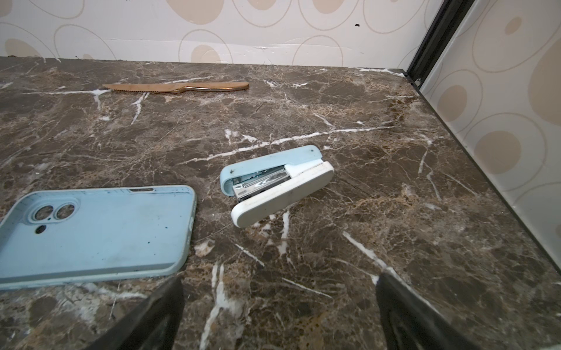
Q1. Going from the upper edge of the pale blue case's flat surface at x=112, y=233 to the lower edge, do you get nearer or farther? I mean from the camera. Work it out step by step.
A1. Normal (right, down, forward): x=0.03, y=-0.58, z=-0.81
Result: nearer

